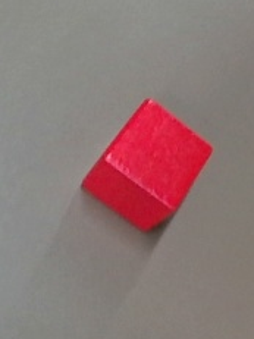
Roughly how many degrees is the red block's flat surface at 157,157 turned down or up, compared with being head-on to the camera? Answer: up by 21°
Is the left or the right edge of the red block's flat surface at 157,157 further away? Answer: right
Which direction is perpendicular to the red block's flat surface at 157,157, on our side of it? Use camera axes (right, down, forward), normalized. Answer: (0.30, -0.32, -0.90)
